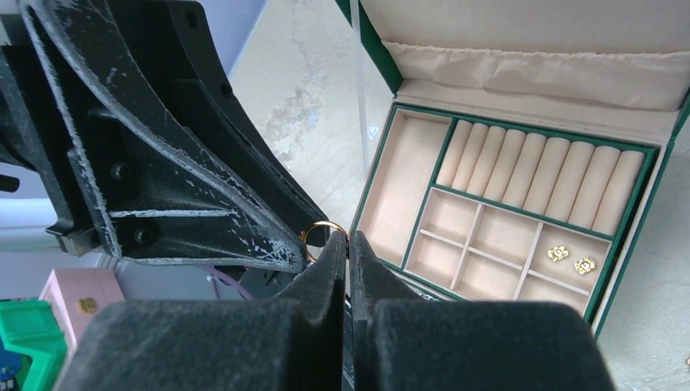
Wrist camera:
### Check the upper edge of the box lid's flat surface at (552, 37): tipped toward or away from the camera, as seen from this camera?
Toward.

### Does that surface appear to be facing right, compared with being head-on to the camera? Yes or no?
No.

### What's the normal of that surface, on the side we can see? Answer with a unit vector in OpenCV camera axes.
(-0.48, 0.85, -0.20)

